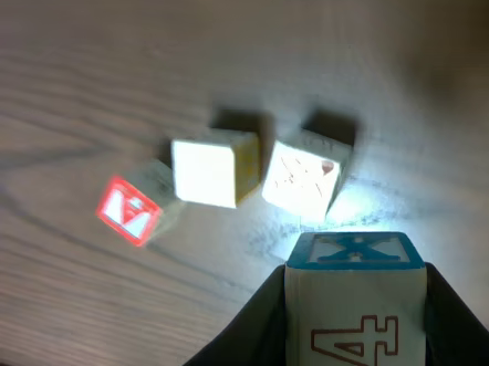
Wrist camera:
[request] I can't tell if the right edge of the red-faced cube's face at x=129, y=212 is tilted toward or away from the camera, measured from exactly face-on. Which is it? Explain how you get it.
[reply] Normal (right, down, forward): [-0.44, 0.28, -0.85]
Result: toward
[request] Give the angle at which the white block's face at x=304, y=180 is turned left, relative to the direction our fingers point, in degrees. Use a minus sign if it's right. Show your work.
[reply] Normal (right, down, forward): [-0.44, 0.29, -0.85]
Fingers: [0.26, -0.46, 0.85]
Result: 10
